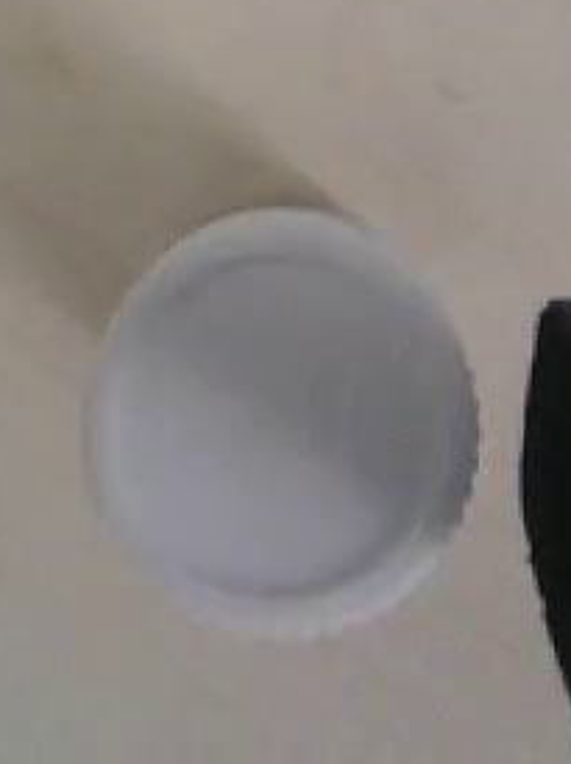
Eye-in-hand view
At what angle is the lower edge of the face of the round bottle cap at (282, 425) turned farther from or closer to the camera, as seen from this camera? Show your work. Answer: Normal (right, down, forward): x=-0.11, y=0.09, z=-0.99
Result: 7° farther from the camera.
